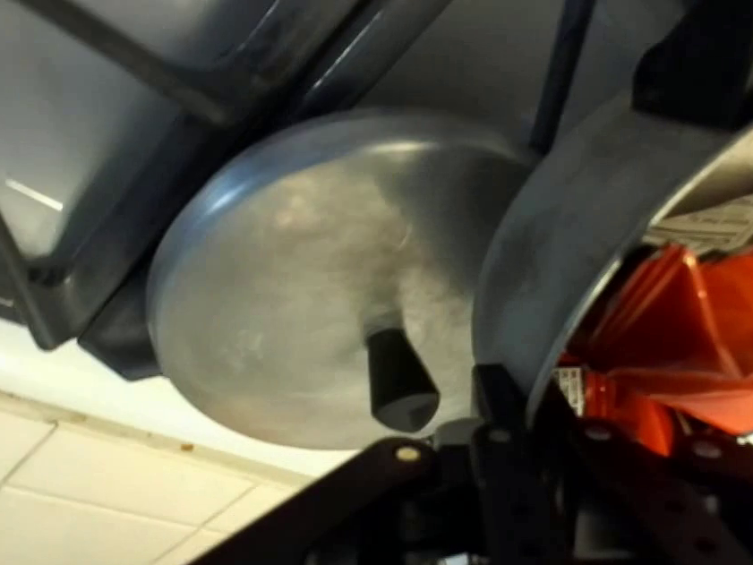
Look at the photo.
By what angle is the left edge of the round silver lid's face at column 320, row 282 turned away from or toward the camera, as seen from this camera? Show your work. Normal (right, down, forward): [0.15, 0.67, -0.73]
Result: 7 deg toward.
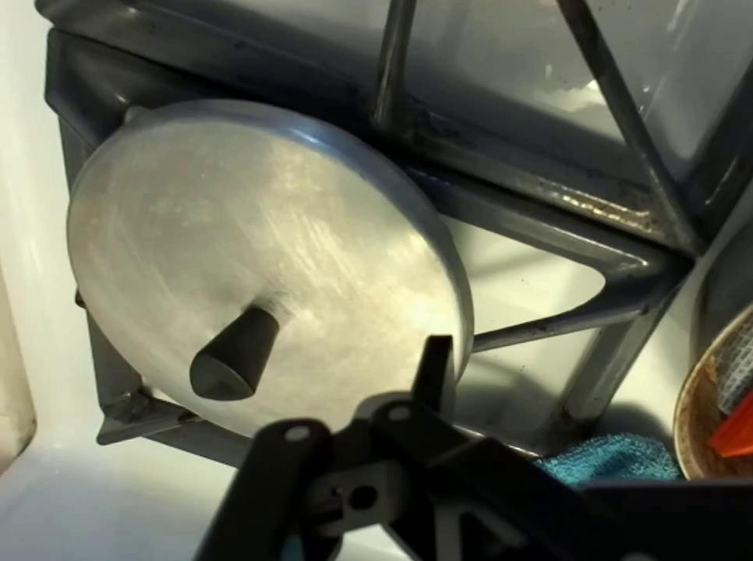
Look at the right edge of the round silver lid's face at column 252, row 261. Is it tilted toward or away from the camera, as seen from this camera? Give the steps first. Normal (right, down, forward): [-0.30, 0.50, -0.81]
Result: Toward.
